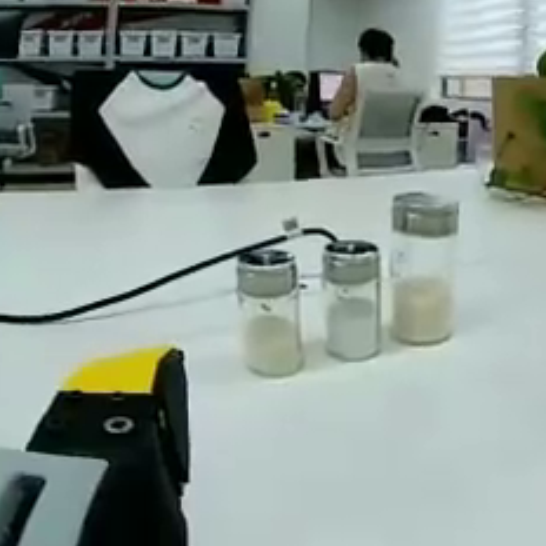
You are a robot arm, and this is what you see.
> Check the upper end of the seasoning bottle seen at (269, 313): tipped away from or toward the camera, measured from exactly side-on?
toward the camera
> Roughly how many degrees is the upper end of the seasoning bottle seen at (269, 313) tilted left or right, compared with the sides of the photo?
left by 4 deg
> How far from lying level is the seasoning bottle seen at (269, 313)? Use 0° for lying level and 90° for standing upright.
89 deg
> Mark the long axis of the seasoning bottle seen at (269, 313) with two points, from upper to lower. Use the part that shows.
(265, 250) and (275, 375)
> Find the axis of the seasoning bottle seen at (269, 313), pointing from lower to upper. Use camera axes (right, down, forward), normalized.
[-0.03, -0.94, -0.34]
